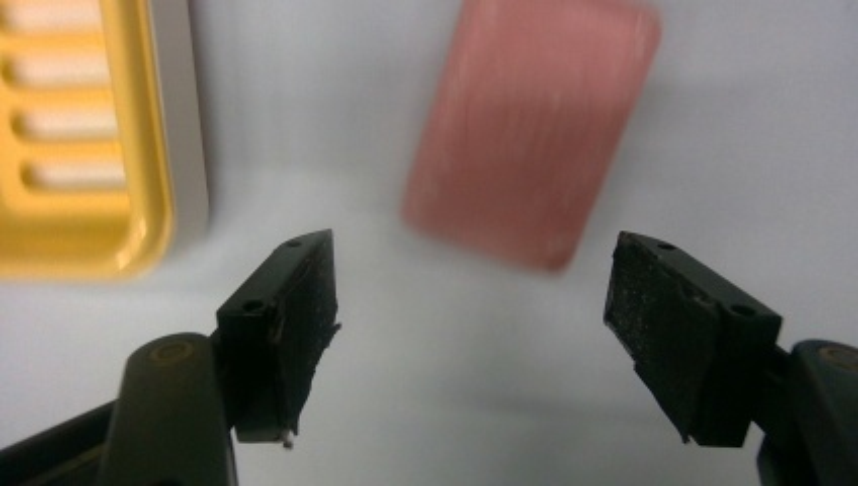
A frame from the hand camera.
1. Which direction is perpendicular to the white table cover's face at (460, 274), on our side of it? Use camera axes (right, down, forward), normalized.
x=-0.08, y=0.20, z=-0.98
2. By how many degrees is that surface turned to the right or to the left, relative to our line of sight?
0 degrees
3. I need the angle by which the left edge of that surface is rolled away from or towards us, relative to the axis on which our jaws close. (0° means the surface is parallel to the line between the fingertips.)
5 degrees away from us
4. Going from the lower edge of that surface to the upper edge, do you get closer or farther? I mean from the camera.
closer
